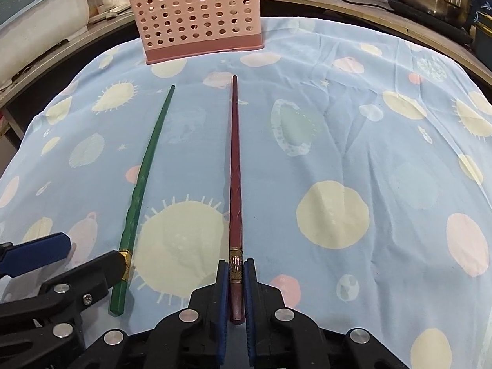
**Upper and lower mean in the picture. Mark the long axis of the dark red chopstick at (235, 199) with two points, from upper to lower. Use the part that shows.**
(235, 75) and (236, 324)

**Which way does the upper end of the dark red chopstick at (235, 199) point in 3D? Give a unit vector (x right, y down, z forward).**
(-0.03, -0.77, 0.64)

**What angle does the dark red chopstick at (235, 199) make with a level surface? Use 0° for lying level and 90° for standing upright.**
2 deg

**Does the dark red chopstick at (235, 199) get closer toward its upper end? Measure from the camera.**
No

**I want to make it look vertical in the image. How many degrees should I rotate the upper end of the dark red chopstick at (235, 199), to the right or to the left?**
0 deg

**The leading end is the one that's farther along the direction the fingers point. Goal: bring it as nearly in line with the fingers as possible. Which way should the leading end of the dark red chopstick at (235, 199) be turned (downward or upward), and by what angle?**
Turn it 41 deg down

